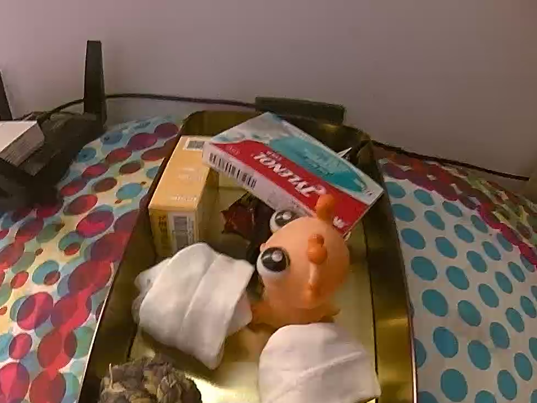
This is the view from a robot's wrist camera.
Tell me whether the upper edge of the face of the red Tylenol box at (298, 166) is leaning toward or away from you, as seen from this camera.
Away from me.
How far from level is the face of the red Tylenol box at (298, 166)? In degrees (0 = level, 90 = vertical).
12 degrees.
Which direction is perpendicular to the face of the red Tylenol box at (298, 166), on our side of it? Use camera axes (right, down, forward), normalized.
[0.26, -0.67, -0.70]
